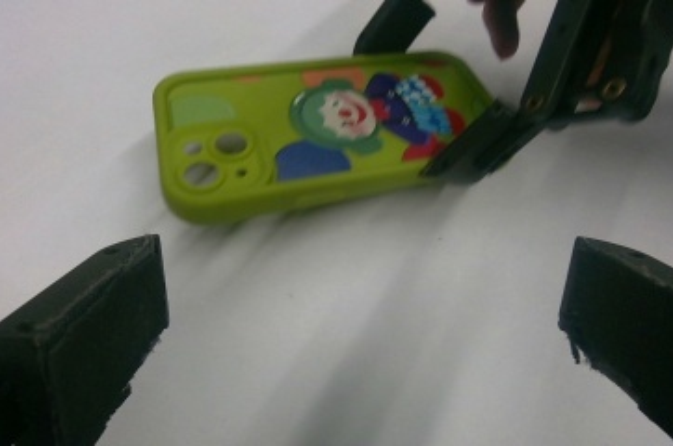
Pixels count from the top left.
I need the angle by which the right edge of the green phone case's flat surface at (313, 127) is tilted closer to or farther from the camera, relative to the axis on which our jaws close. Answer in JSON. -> {"direction": "farther", "degrees": 5}
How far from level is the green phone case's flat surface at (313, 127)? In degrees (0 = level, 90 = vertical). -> 3°.
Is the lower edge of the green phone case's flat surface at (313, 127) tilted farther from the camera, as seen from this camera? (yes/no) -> No.
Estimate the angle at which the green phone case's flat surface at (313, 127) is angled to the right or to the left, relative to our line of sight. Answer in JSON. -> {"direction": "right", "degrees": 5}
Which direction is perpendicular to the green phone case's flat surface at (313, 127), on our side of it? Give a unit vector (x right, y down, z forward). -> (0.11, -0.56, -0.82)
